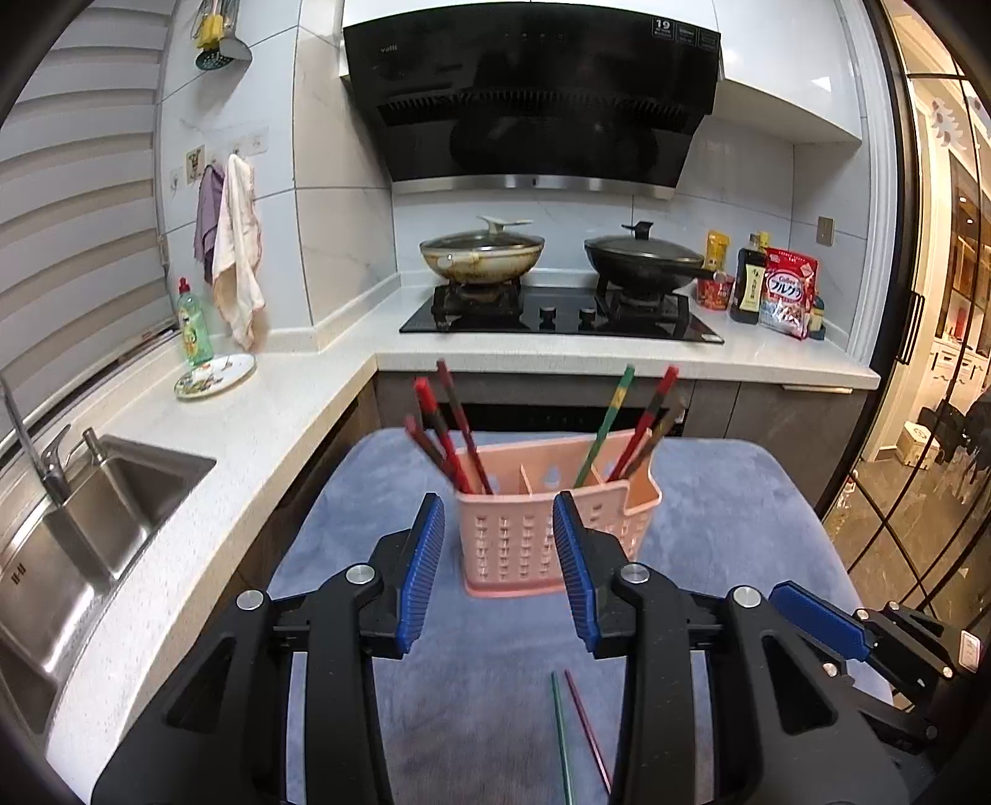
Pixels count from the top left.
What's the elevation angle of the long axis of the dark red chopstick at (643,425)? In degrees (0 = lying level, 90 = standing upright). 76 degrees
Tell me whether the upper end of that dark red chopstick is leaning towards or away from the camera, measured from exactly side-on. towards
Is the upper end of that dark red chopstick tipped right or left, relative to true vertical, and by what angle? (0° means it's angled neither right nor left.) right by 14 degrees
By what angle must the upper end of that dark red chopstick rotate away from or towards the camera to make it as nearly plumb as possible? turn it towards the camera by 1 degree
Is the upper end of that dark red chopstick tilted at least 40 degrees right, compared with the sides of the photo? no
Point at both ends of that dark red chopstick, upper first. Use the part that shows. (674,366) and (609,483)
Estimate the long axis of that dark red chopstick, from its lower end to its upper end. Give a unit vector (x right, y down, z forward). [0.23, -0.79, -0.57]
